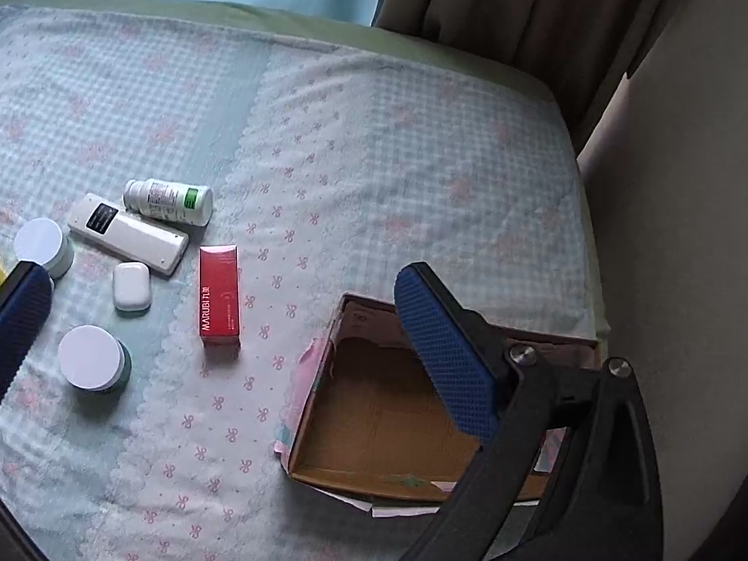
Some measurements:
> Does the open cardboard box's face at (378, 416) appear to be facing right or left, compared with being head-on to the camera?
Right.
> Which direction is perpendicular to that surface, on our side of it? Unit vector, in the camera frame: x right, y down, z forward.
[0.23, -0.30, -0.92]
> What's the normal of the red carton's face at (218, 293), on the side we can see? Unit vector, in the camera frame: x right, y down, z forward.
[0.31, -0.30, -0.90]
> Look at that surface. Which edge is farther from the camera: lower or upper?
Upper.
